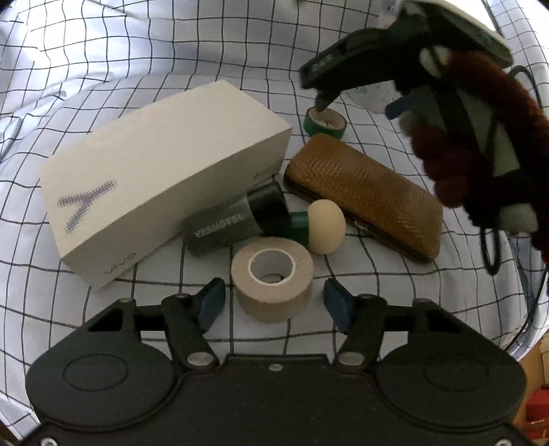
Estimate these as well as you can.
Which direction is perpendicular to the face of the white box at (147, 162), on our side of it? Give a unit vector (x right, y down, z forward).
[0.19, -0.52, -0.83]
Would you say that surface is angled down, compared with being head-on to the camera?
No.
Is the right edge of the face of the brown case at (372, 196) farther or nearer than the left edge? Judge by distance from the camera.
Farther.
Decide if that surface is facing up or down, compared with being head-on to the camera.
Up.
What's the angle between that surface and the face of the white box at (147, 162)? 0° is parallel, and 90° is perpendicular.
3°.
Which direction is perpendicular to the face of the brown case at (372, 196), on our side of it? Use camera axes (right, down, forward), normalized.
[0.14, -0.53, -0.84]
